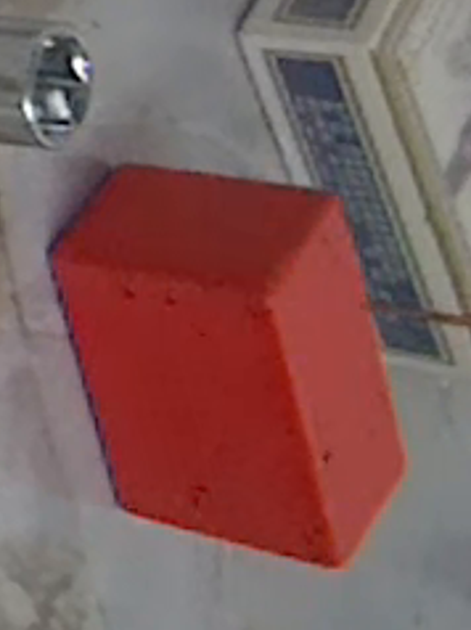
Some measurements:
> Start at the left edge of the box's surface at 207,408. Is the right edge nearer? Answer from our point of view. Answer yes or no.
yes
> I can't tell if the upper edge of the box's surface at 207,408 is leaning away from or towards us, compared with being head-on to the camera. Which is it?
towards us
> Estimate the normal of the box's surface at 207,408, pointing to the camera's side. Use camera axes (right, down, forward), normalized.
[-0.34, 0.61, -0.72]
